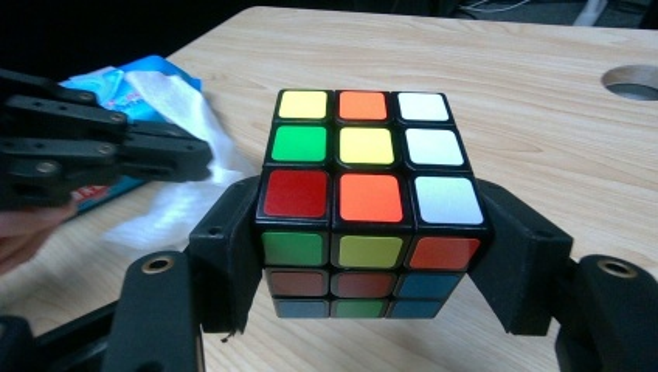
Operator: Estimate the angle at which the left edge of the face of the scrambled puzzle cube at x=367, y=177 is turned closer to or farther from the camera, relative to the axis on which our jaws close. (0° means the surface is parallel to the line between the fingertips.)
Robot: 2° closer
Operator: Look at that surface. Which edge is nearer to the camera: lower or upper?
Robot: Lower
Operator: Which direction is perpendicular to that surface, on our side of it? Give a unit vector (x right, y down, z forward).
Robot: [0.05, -0.56, -0.82]
